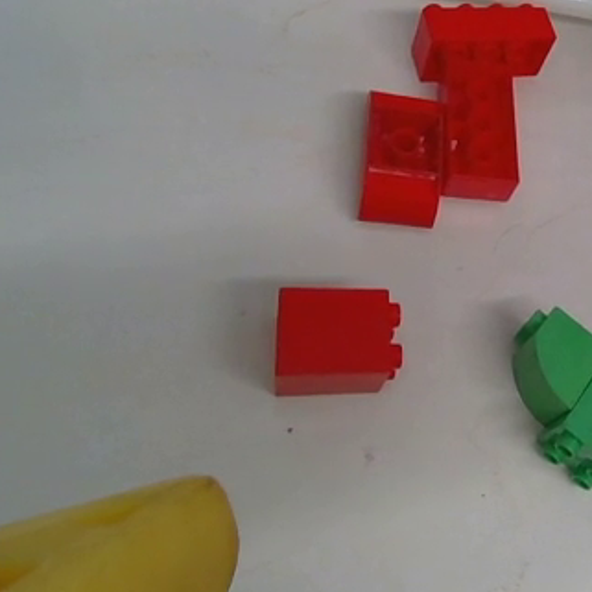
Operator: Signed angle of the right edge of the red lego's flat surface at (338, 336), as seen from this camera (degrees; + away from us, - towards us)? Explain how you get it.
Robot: Normal (right, down, forward): x=0.03, y=-0.31, z=-0.95
Result: 5
